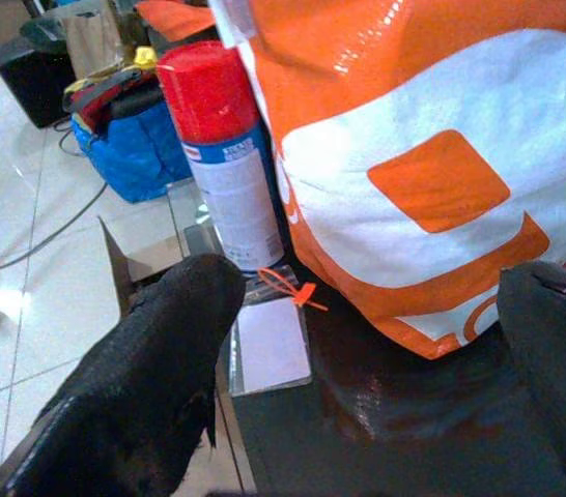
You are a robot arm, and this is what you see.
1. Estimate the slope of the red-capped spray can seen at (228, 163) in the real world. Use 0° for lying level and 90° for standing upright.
83 degrees
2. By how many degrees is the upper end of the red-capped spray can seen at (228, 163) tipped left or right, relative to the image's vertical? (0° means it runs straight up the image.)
left by 16 degrees
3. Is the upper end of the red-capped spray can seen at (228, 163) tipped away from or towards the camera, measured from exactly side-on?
towards the camera
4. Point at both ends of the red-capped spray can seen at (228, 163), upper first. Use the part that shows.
(195, 43) and (259, 269)
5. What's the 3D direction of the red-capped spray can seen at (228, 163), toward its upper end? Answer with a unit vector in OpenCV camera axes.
(-0.16, -0.74, -0.66)
